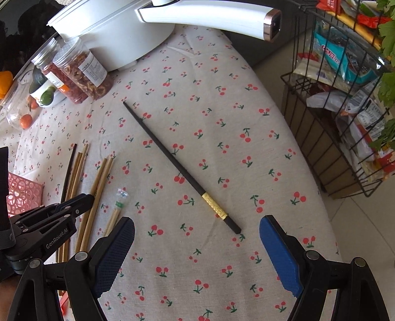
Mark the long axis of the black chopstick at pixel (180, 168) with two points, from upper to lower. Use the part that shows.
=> (123, 102) and (239, 233)
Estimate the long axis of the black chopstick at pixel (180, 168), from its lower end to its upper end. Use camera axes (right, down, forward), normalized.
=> [-0.63, -0.65, 0.43]
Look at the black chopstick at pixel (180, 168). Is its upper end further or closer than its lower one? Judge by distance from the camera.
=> Further.
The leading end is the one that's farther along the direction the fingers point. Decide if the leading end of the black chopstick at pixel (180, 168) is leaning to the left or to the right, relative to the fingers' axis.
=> Left.
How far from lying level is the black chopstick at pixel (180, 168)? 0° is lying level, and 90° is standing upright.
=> 0°.
